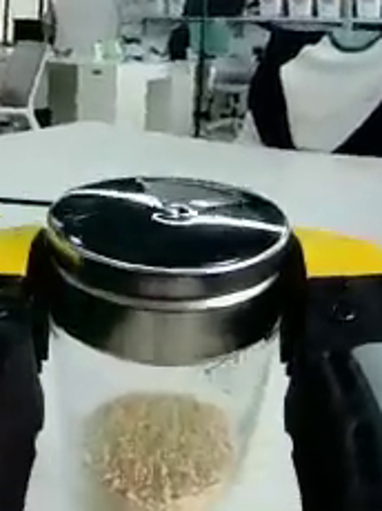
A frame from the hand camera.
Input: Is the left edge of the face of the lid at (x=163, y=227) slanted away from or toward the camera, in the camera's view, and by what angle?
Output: toward the camera by 4 deg
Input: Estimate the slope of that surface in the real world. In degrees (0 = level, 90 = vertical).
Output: 10 deg
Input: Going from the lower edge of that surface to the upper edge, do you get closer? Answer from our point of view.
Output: no
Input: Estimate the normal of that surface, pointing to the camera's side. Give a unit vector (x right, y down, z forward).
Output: (0.06, -0.81, -0.58)
